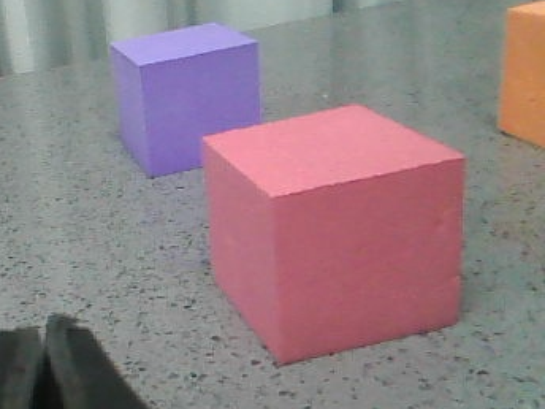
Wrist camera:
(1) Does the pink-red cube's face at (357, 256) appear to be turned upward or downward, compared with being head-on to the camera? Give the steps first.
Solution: Normal (right, down, forward): x=0.40, y=0.37, z=-0.84
Result: down
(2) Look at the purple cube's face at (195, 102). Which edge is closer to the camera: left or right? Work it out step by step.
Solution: Normal (right, down, forward): x=0.39, y=0.37, z=-0.84
Result: left
